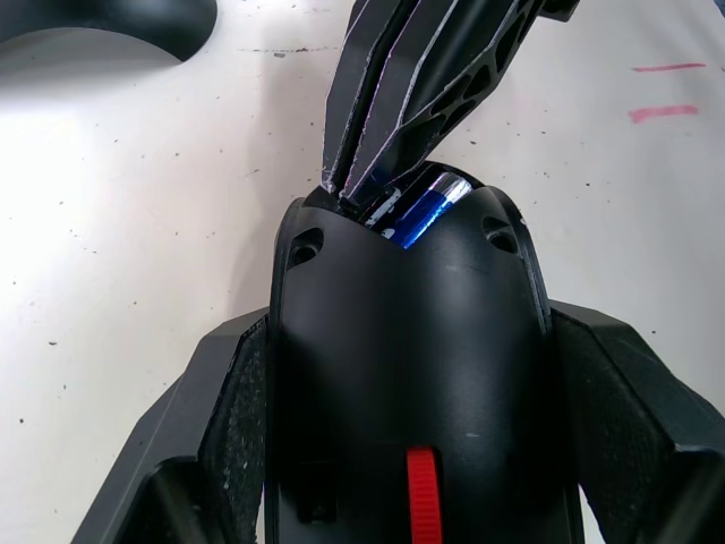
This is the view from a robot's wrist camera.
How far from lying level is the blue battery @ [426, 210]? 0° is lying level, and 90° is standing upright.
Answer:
1 degree
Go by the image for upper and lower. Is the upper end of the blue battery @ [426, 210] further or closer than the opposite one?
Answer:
further
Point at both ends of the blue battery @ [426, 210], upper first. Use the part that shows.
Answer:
[461, 174] and [392, 244]
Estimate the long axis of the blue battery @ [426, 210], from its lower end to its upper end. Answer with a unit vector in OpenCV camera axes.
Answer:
(0.67, -0.68, 0.30)
